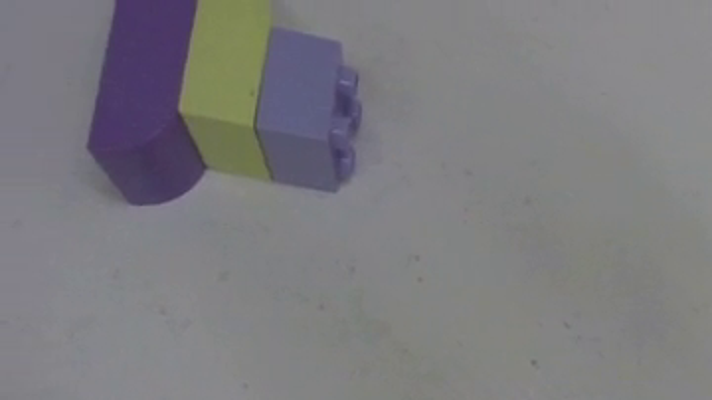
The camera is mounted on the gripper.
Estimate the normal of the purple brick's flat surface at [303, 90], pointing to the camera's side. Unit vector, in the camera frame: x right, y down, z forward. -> [-0.04, -0.43, -0.90]
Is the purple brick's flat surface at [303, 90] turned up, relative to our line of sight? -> yes
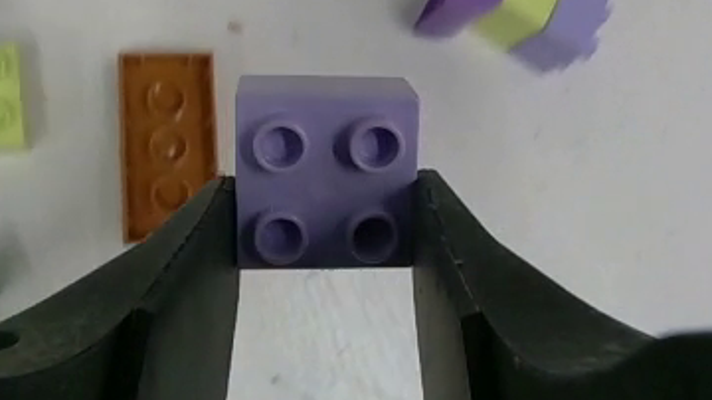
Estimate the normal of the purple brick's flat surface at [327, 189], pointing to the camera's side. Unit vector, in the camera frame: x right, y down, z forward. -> [0.15, 0.21, -0.97]
